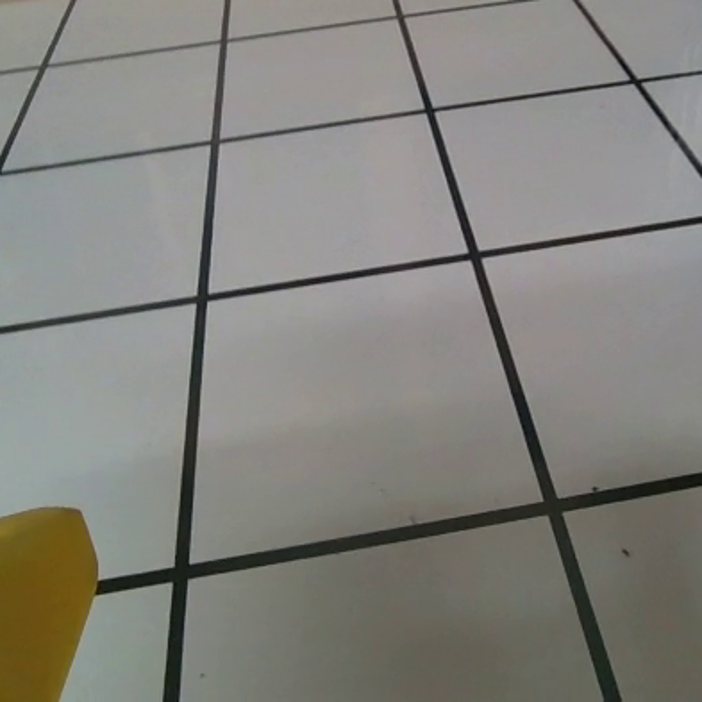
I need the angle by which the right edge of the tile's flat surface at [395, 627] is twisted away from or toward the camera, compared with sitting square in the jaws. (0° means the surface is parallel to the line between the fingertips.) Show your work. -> Normal (right, down, forward): [-0.13, -0.63, -0.77]
Line between the fingertips: [0.99, -0.01, -0.11]
Result: 2° toward
